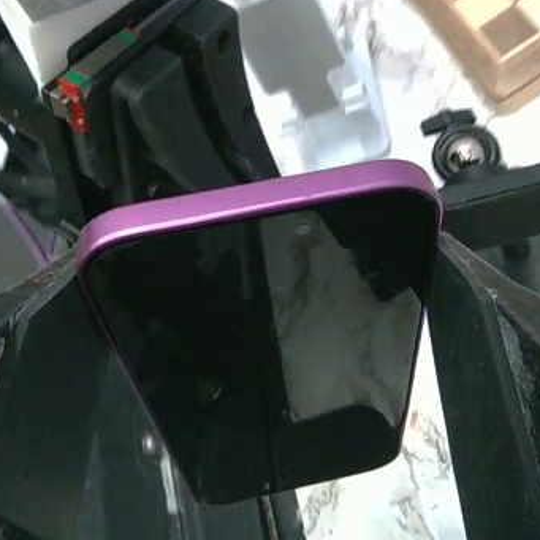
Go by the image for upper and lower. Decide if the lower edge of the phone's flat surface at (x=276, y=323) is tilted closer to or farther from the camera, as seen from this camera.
Farther from the camera
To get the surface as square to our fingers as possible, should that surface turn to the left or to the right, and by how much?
Turn it 10° to the left
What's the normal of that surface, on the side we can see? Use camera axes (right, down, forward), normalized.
(0.14, 0.71, -0.69)
